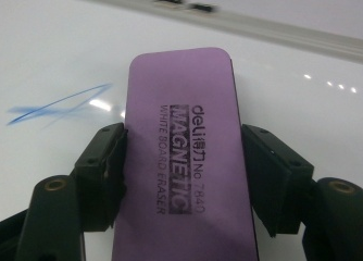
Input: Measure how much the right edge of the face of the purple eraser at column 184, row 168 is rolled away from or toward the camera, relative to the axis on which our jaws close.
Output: Toward by 9°
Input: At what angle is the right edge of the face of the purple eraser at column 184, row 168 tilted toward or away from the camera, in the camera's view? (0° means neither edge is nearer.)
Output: Toward by 3°
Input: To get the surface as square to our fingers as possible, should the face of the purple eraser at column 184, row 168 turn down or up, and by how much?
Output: Turn it down by 38°
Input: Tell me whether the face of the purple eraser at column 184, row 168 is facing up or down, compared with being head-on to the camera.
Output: Up
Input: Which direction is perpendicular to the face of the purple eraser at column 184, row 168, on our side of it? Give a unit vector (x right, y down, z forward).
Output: [-0.06, -0.35, -0.93]
